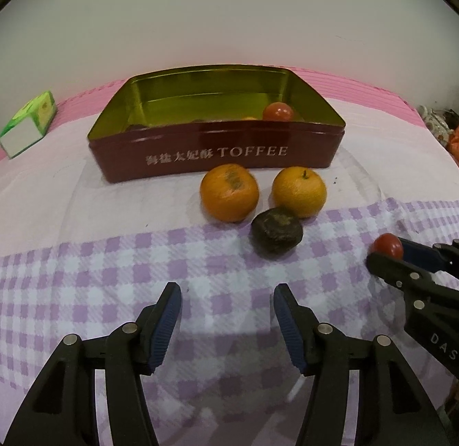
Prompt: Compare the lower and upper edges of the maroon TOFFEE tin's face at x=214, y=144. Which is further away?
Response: Lower.

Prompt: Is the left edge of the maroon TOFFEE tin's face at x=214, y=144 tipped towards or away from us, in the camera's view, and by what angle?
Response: Towards by 5 deg.

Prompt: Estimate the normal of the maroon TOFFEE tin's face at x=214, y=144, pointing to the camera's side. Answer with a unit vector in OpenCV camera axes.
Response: [0.12, 0.82, -0.56]

